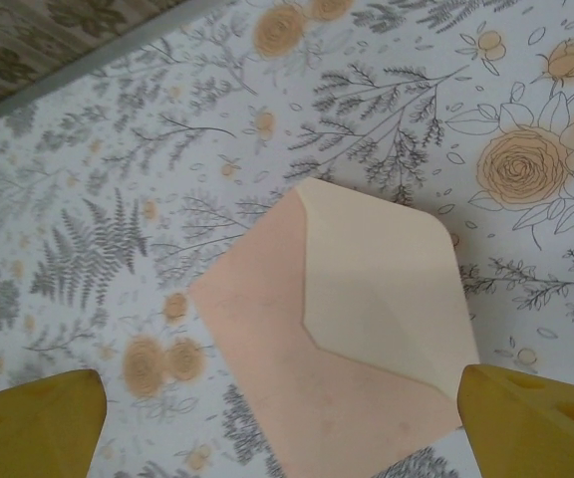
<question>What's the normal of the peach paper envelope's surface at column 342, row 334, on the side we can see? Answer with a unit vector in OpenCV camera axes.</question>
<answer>(-0.44, -0.10, -0.89)</answer>
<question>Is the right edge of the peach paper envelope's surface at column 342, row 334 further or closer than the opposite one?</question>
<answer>closer</answer>
